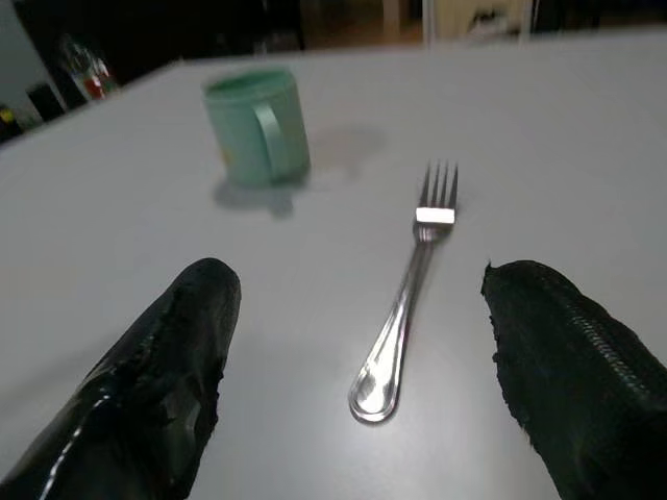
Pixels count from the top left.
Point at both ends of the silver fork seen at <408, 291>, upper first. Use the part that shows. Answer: <451, 163> and <363, 421>
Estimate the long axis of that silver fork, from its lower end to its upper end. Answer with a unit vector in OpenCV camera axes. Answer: x=0.36, y=-0.64, z=0.68
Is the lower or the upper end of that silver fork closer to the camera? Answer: Lower.
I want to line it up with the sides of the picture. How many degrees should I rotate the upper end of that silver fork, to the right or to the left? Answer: Turn it 19 degrees left.
